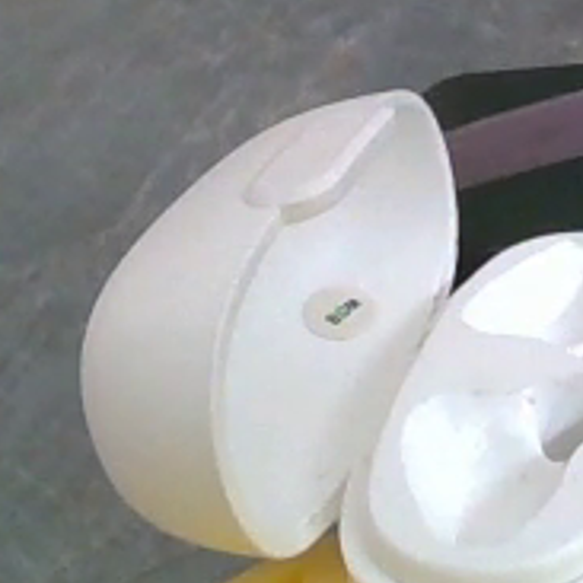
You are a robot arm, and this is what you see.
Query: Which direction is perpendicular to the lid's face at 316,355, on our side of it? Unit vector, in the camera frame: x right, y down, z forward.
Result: x=0.86, y=-0.06, z=-0.51
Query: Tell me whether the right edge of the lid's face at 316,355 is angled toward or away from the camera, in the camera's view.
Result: away
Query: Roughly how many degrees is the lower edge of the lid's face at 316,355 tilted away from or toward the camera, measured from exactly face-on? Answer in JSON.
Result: {"direction": "toward", "degrees": 4}
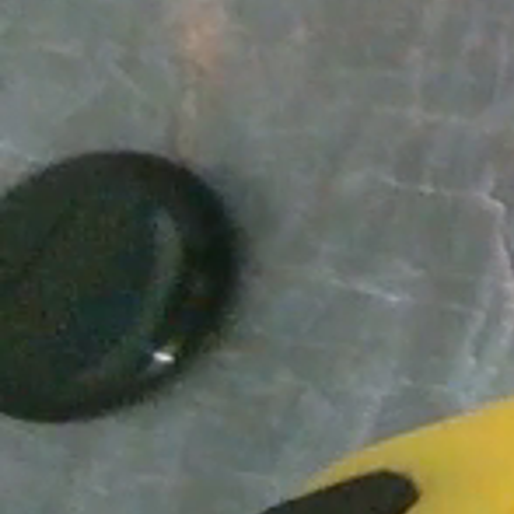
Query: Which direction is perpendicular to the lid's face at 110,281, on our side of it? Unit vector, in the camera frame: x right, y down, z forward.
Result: x=-0.41, y=-0.03, z=-0.91
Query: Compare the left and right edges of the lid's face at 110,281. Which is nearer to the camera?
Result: right
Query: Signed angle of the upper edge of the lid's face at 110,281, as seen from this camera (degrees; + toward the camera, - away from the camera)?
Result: -2
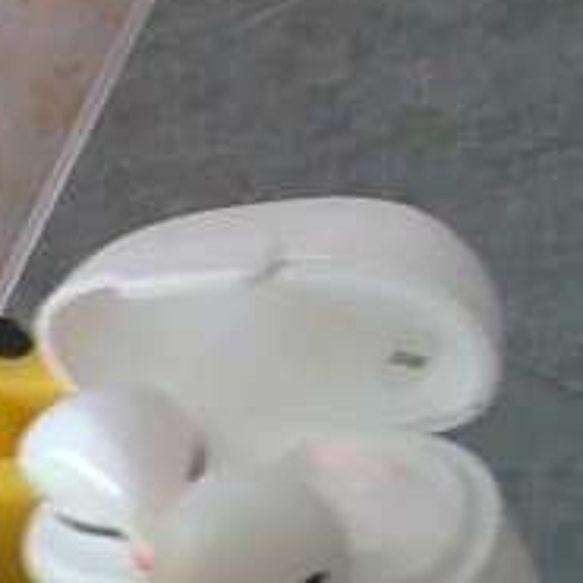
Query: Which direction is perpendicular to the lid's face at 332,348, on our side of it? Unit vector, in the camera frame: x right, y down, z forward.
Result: x=-0.21, y=0.66, z=-0.72
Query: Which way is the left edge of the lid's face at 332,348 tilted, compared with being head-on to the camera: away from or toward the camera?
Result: away
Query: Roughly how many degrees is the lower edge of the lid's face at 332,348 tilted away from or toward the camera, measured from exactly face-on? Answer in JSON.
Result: {"direction": "away", "degrees": 45}
